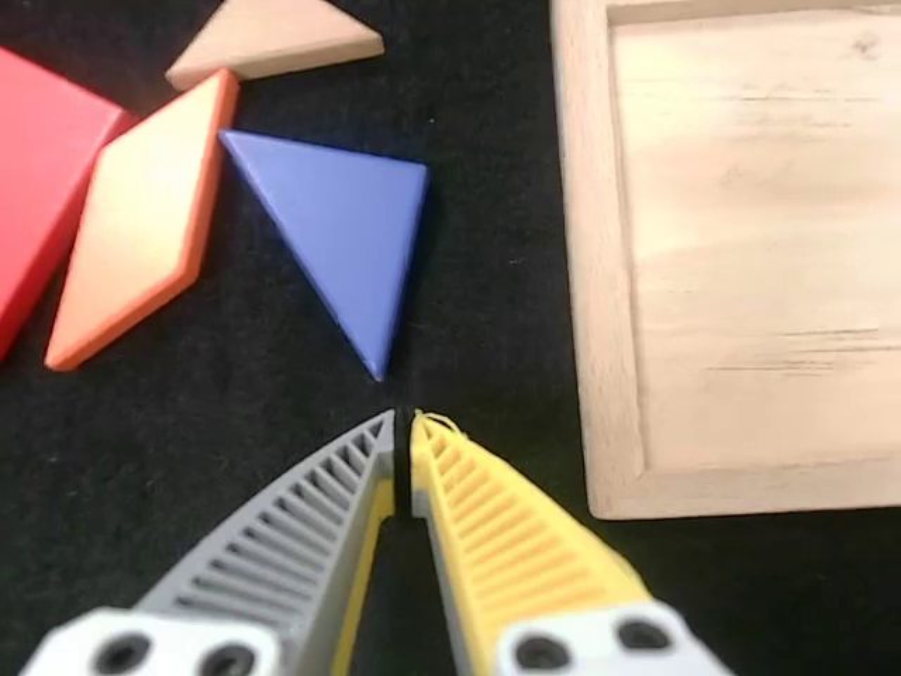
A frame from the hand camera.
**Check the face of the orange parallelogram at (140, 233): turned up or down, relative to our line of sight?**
Up.

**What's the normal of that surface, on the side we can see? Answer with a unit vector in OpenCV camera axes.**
x=-0.03, y=-0.12, z=-0.99

